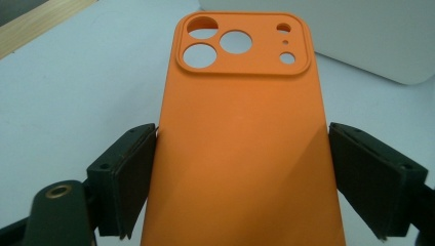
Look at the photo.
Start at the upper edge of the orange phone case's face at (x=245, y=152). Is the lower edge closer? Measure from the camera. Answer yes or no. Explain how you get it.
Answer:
Normal (right, down, forward): (-0.01, -0.38, -0.92)
Result: Yes.
